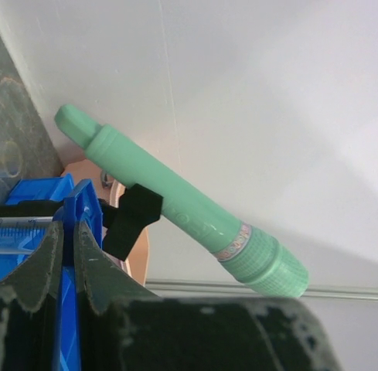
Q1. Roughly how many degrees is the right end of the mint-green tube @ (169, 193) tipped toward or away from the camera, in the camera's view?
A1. away from the camera by 15 deg

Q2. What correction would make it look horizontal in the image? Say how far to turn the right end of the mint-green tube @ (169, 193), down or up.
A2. turn it up by 38 deg

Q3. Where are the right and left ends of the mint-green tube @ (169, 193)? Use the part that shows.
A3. (300, 294) and (59, 109)

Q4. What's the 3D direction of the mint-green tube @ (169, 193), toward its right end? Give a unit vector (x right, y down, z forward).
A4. x=0.75, y=0.61, z=0.25

